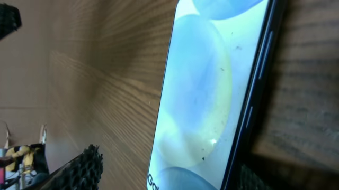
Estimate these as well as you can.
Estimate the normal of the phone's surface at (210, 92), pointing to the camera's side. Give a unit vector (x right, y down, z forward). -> [-0.74, -0.02, -0.67]
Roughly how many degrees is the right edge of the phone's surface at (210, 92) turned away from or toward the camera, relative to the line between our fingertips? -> 48° toward
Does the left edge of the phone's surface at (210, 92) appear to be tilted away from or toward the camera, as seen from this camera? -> Away
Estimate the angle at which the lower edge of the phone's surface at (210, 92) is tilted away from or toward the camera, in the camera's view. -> 2° toward
